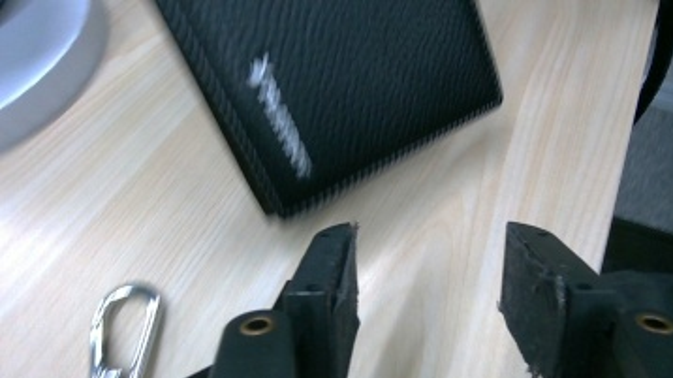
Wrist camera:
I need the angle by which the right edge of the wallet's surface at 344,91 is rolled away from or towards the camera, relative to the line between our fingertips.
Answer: 29° away
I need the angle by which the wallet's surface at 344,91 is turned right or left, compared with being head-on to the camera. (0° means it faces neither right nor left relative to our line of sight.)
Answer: 21° right
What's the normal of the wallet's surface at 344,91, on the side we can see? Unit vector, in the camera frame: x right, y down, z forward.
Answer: [0.34, 0.08, -0.94]
